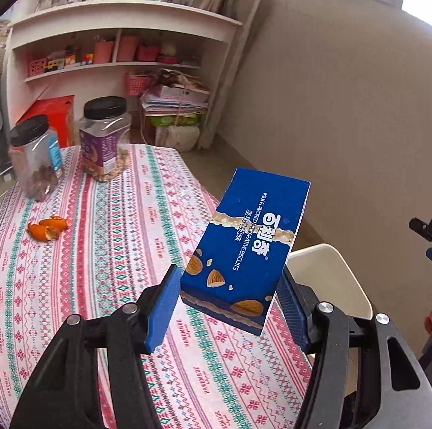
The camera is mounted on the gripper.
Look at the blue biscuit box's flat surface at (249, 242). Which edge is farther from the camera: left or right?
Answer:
left
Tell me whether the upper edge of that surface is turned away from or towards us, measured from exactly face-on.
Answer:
away
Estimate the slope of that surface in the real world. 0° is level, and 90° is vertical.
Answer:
33 degrees
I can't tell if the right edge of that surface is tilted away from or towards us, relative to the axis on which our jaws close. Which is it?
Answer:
towards
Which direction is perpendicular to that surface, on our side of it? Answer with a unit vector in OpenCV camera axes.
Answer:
(-0.27, -0.47, -0.84)
